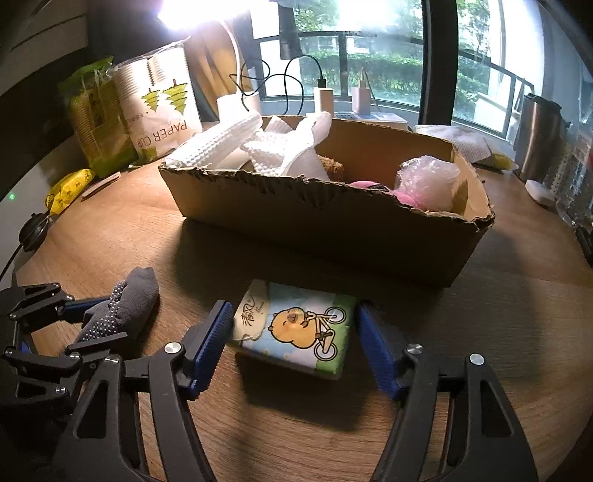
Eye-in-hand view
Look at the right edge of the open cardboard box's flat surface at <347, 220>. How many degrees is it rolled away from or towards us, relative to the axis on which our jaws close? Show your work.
Normal (right, down, forward): x=-0.39, y=0.75, z=-0.53
Line between the fingertips: x=1.00, y=0.00, z=0.02
Result: 23° towards
